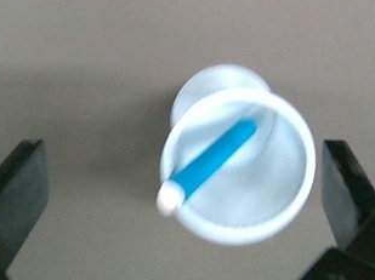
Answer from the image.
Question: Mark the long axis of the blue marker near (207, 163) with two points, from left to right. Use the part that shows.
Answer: (157, 208) and (254, 120)

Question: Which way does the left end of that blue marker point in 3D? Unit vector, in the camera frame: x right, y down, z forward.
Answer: (-0.58, 0.43, -0.69)

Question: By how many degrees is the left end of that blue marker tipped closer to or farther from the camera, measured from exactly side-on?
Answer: Closer by 45 deg

